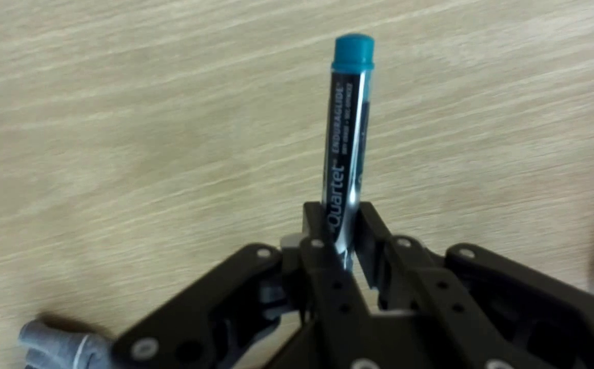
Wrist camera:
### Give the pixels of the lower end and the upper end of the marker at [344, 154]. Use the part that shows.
[336, 268] and [353, 34]

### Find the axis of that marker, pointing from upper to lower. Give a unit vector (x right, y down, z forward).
x=-0.03, y=0.95, z=0.32

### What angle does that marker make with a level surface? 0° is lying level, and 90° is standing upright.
3°

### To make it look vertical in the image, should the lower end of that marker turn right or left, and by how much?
Turn it right by 4°

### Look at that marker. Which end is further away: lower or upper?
The lower end

